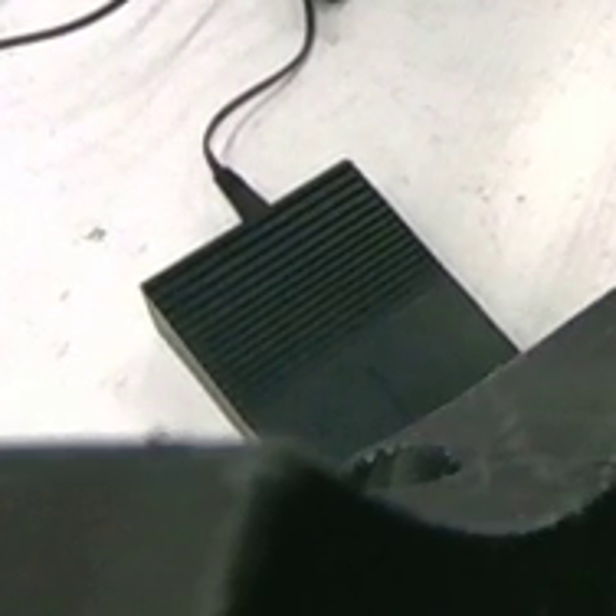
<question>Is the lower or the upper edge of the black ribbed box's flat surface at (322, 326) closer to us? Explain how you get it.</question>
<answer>Normal (right, down, forward): (-0.13, -0.45, -0.89)
Result: The lower edge.</answer>
